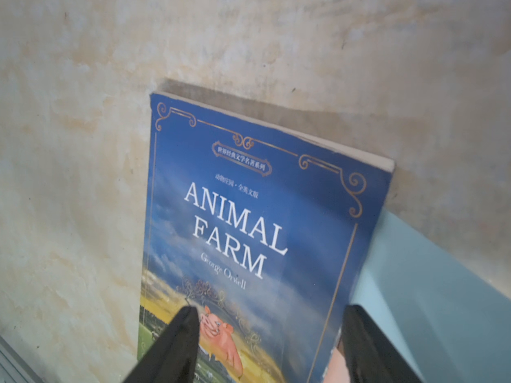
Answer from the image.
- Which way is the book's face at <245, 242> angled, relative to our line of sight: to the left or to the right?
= Left
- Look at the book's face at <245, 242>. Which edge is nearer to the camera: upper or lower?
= The upper edge
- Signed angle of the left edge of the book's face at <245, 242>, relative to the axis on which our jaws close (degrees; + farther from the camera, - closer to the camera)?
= 29
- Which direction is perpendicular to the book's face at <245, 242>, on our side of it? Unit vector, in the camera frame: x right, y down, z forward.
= (-0.53, 0.29, -0.80)
